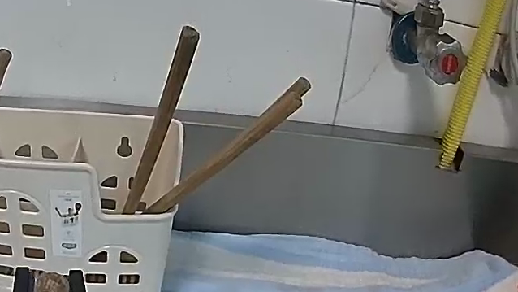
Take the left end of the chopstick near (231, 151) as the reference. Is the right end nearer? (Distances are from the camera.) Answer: Yes.
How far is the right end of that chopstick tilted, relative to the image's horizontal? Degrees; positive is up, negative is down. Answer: 39
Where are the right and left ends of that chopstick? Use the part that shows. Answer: (311, 85) and (148, 215)
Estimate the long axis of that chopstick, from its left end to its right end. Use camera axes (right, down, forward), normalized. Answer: x=0.65, y=-0.49, z=-0.58
